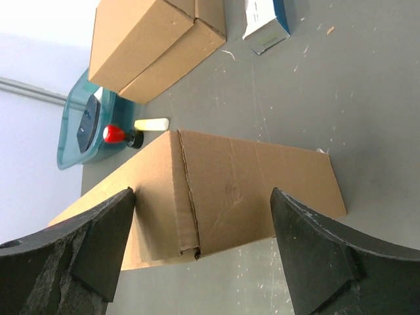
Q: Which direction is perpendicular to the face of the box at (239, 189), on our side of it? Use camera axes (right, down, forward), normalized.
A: x=0.65, y=-0.32, z=-0.68
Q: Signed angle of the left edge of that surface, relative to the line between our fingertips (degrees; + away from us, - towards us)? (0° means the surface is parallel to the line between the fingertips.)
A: -40
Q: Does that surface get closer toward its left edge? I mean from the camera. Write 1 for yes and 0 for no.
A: 1
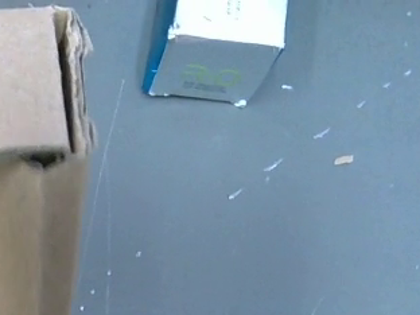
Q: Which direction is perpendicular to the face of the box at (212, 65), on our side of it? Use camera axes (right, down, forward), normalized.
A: x=-0.04, y=0.83, z=-0.55
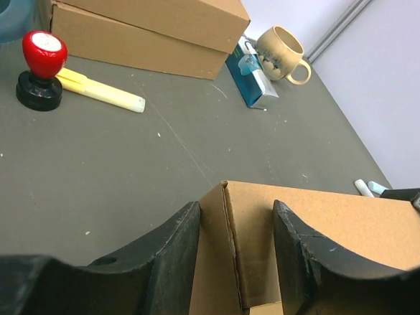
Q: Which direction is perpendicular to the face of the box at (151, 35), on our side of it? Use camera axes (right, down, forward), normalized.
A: x=0.36, y=0.81, z=-0.46
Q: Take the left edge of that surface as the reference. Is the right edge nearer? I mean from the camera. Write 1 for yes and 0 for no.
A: 0
